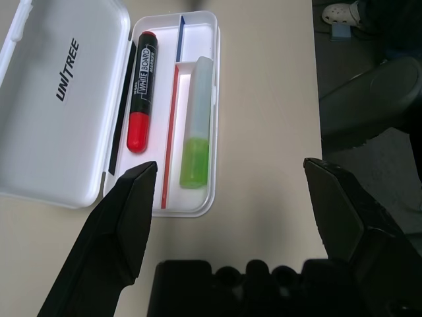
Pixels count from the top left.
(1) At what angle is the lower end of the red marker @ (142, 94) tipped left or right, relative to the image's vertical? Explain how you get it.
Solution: Ends: lower (136, 152); upper (148, 31)
Result: left by 6 deg
